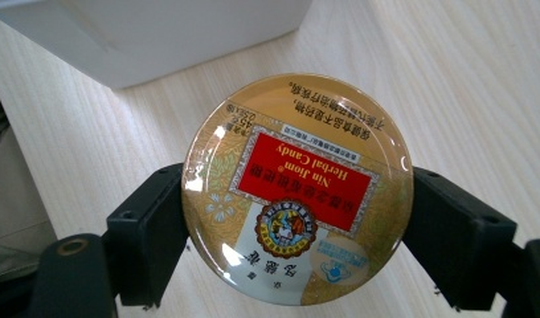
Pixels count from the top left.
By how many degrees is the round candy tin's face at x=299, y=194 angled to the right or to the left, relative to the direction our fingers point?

0°

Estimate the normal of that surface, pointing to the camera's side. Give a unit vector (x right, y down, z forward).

(0.03, 0.01, -1.00)

